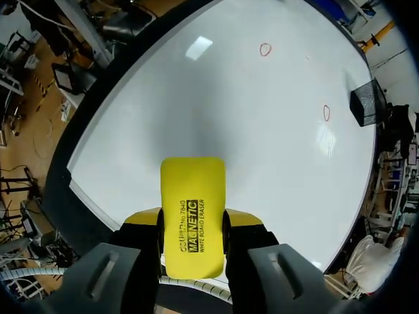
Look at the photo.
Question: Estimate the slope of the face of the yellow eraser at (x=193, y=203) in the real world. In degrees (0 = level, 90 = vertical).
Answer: 11°

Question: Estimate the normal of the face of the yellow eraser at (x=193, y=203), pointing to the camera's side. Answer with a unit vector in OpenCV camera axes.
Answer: (0.11, -0.22, -0.97)

